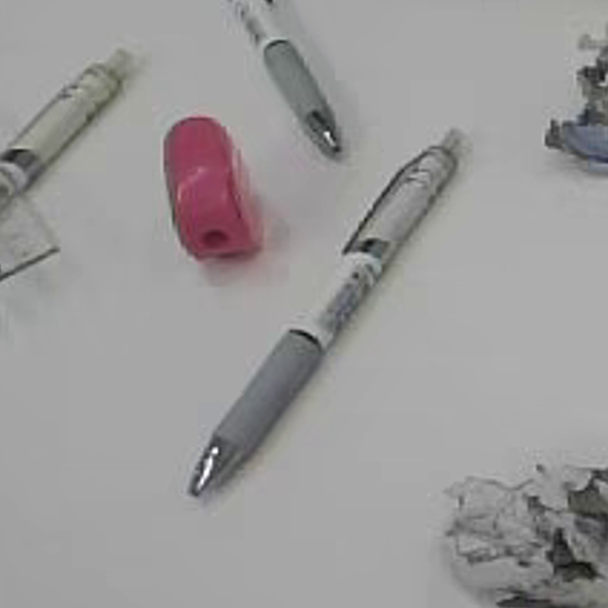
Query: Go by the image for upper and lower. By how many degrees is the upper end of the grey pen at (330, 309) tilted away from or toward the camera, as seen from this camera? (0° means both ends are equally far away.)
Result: away by 28 deg
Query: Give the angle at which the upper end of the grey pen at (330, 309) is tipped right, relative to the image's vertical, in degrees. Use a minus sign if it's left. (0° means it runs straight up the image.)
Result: 35
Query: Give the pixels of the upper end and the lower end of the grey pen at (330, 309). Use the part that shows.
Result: (456, 130) and (195, 497)
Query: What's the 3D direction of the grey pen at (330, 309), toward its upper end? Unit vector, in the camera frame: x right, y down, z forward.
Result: (0.50, -0.73, 0.46)
